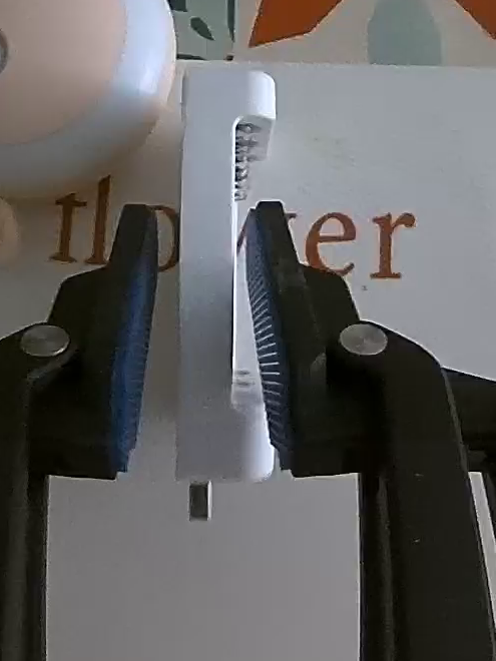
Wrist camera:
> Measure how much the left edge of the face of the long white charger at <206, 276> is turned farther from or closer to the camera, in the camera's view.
1 deg closer
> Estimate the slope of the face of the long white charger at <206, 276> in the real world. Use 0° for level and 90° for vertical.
7 deg
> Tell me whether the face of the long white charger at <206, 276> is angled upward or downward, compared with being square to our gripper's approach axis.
up
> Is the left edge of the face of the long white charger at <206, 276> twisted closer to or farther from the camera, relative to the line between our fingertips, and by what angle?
1 deg closer
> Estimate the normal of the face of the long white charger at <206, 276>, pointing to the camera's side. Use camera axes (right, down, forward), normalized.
x=0.09, y=0.05, z=-0.99
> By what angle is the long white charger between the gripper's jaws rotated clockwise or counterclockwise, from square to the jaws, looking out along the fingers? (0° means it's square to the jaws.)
1 deg CCW
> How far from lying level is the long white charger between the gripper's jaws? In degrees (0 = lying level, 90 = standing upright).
3 deg
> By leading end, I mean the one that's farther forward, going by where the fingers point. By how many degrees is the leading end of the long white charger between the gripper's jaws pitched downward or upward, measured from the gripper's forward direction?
52 deg up
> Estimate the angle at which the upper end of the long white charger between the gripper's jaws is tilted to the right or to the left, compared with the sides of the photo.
1 deg left
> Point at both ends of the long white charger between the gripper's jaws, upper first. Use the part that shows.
<213, 64> and <220, 519>
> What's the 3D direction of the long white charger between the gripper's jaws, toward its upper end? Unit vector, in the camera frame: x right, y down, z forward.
x=-0.02, y=-1.00, z=-0.03
